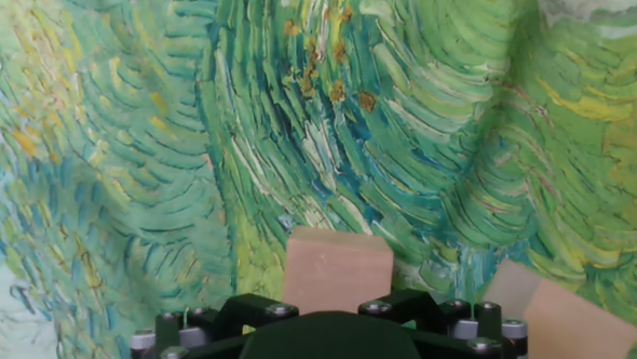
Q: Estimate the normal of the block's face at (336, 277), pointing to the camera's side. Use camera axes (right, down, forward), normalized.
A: x=-0.02, y=0.00, z=-1.00
